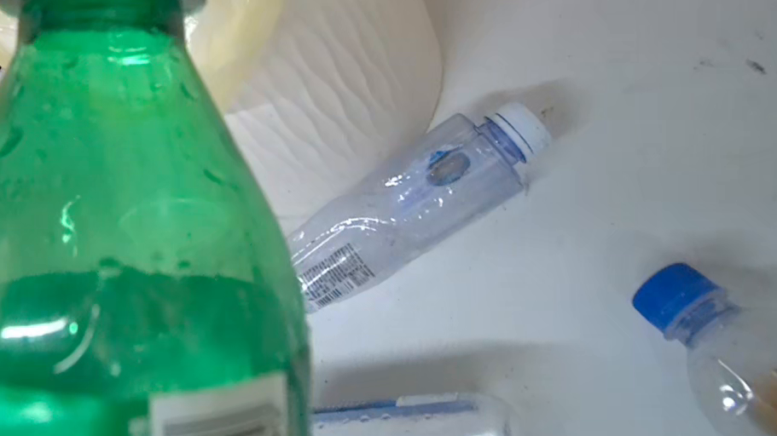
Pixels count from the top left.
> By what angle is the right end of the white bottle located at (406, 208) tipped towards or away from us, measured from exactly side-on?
0°.
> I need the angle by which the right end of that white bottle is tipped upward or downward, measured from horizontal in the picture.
36° up.
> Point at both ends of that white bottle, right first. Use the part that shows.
(535, 115) and (293, 289)
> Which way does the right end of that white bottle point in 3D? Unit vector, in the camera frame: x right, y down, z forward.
x=0.80, y=-0.60, z=-0.03
